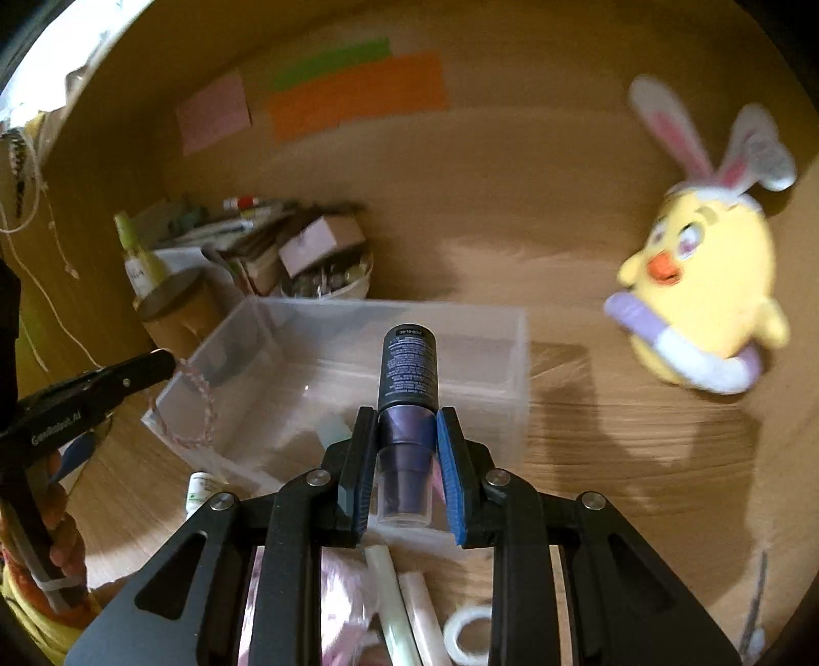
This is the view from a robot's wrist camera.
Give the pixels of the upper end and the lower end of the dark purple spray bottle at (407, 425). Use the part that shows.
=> (410, 324) and (404, 526)
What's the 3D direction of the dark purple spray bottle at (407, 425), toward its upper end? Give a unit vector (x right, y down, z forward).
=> [0.02, -0.75, 0.66]
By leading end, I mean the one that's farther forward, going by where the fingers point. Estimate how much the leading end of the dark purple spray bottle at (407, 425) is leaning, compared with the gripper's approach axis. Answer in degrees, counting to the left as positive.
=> -2
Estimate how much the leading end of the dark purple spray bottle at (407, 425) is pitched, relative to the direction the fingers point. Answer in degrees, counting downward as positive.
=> -35
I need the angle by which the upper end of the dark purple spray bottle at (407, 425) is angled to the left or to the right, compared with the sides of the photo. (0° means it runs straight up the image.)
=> Right by 2°
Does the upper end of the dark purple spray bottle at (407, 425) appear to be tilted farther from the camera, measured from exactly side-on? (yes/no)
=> Yes
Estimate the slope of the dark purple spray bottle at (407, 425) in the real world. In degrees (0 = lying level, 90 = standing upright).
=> 8°
